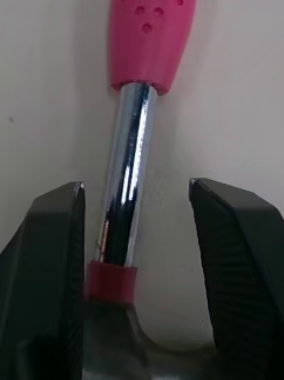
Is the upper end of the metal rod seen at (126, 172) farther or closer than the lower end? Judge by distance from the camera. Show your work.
Ends: upper (140, 83); lower (111, 263)
Axis, lower to upper (right, down, forward): (0.13, -0.92, 0.38)
Result: Farther
